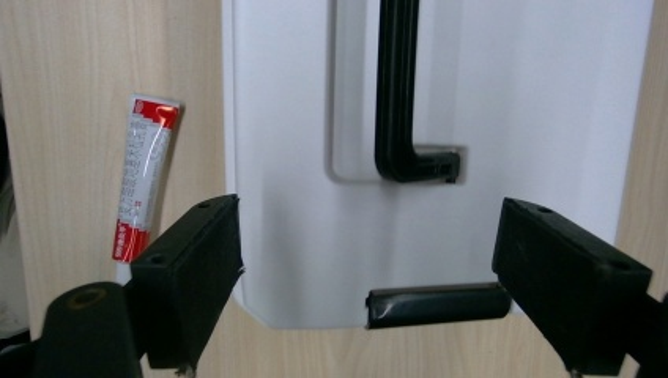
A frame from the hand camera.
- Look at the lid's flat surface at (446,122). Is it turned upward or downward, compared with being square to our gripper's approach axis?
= up
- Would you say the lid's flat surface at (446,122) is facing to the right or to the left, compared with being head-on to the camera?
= right
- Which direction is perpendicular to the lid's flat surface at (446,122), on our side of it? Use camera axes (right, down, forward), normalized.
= (0.19, 0.15, -0.97)
